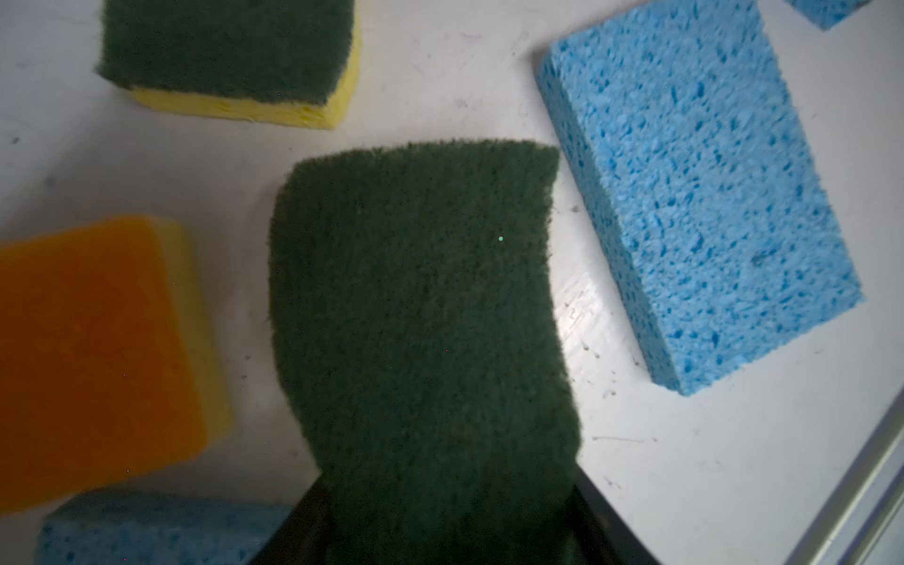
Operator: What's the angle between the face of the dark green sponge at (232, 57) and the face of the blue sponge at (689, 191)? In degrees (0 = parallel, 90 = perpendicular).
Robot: 2 degrees.
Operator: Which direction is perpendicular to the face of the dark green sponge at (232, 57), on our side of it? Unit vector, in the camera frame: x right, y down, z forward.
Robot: x=0.10, y=0.05, z=-0.99
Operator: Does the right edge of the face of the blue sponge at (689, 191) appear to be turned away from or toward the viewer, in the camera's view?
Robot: Away from the viewer.
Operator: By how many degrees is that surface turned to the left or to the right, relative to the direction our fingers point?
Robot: 4 degrees to the right.
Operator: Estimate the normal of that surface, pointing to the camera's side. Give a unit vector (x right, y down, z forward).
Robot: x=0.08, y=0.02, z=-1.00
